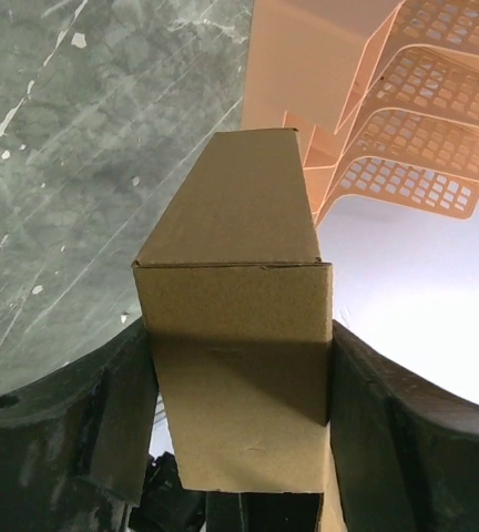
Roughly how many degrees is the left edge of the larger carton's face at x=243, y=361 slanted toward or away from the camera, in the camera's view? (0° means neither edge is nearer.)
7 degrees away from the camera
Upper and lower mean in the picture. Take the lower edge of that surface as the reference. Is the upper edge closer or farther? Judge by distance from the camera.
closer
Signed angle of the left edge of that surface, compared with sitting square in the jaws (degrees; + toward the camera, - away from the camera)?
-4
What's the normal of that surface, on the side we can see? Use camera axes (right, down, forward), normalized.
(-0.10, 0.47, -0.88)
